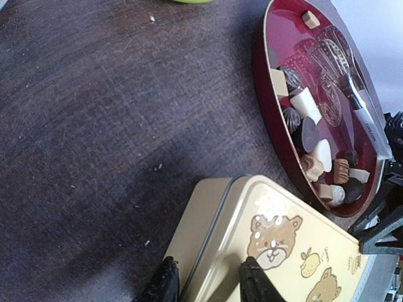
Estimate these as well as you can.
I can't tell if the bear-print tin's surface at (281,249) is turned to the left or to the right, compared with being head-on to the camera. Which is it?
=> right
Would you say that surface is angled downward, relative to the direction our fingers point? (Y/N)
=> N
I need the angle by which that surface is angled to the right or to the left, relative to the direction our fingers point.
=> 31 degrees right
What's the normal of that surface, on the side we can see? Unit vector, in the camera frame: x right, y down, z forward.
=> (0.44, -0.10, -0.89)
